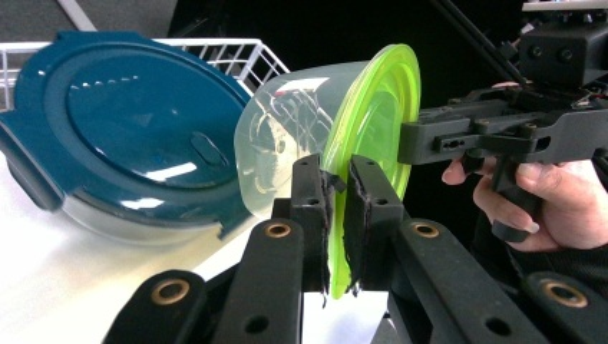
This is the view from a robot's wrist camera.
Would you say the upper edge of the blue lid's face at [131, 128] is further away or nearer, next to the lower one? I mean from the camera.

Further away.

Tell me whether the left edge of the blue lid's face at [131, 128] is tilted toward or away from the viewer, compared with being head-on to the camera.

Toward.

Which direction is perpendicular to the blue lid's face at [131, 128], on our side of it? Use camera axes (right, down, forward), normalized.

(0.59, -0.55, -0.60)

